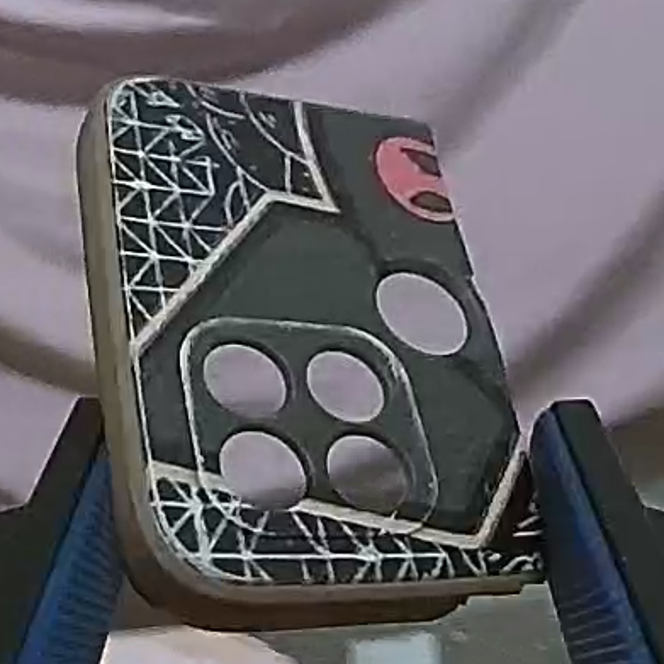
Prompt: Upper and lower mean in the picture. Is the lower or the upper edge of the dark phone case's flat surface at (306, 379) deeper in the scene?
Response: the upper edge

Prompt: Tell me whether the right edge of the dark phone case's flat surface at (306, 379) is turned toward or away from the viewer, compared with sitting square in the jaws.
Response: away from the viewer

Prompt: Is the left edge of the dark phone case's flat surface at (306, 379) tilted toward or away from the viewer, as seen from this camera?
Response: toward the viewer

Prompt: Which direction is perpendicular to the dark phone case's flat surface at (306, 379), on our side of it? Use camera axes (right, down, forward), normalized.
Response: (0.37, -0.53, -0.76)

